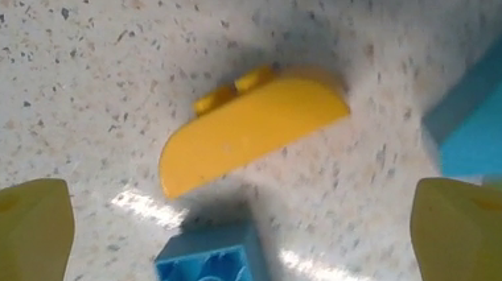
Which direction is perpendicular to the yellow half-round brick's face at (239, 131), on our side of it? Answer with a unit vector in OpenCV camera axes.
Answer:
[-0.16, 0.28, -0.95]
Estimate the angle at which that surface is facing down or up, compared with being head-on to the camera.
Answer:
down by 15 degrees
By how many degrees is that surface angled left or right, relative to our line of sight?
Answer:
left by 11 degrees
